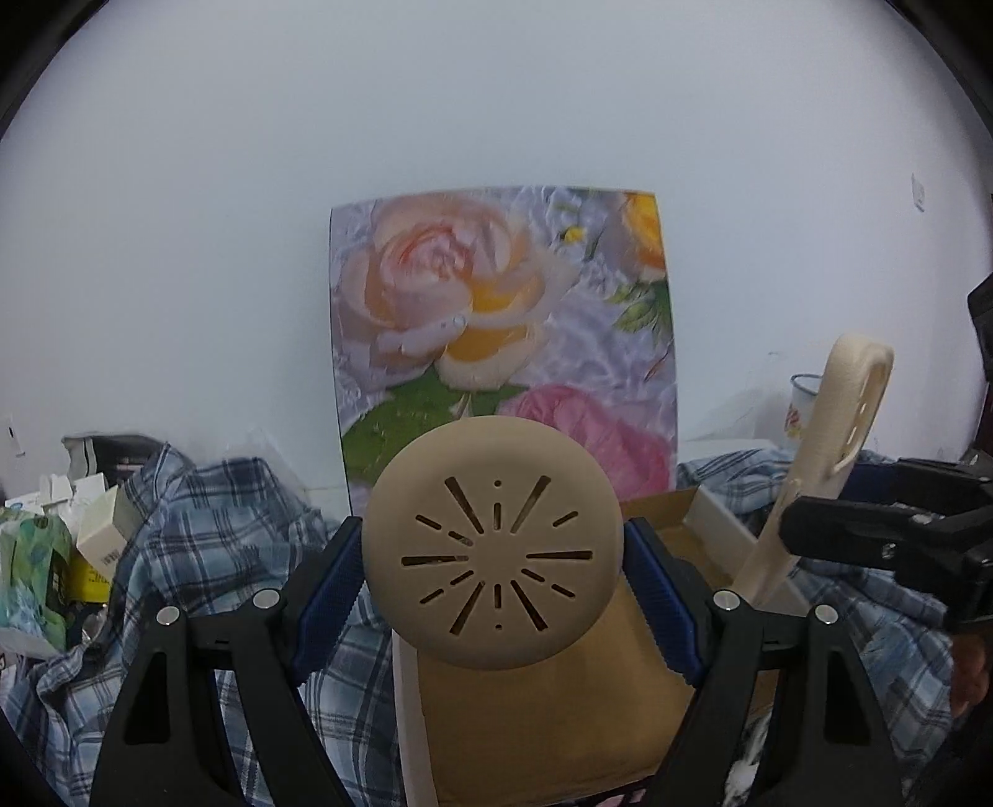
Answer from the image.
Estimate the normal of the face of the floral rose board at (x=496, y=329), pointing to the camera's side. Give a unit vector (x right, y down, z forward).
x=0.05, y=0.07, z=-1.00

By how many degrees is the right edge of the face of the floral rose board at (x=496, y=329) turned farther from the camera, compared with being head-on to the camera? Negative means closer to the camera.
3

